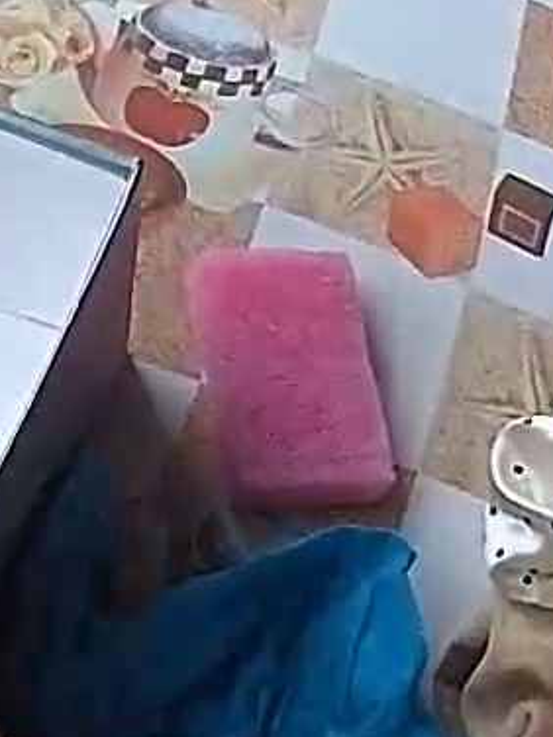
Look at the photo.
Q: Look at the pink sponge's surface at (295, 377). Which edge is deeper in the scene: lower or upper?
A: The upper edge.
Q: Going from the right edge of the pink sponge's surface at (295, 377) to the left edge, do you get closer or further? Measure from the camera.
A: Closer.
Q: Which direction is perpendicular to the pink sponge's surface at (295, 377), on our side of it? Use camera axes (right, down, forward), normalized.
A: x=0.15, y=-0.39, z=-0.91
